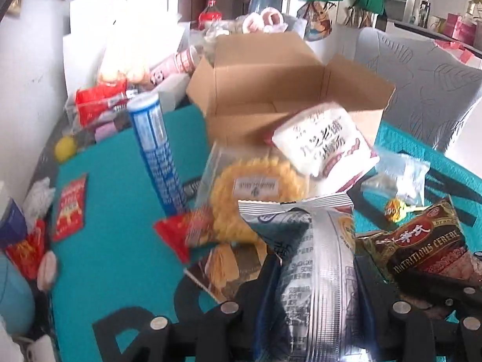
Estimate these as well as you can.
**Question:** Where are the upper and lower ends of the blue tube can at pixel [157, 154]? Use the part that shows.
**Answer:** [143, 93] and [178, 214]

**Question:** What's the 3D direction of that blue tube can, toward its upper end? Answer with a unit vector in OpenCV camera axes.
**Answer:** [-0.09, -0.77, -0.64]

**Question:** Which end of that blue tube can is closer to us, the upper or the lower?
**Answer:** upper

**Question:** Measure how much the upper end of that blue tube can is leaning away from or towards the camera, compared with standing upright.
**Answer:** 0 deg

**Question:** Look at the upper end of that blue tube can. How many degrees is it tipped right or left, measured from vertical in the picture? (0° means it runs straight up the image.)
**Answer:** left by 16 deg

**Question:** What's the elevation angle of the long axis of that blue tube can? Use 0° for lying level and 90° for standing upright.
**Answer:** 88 deg

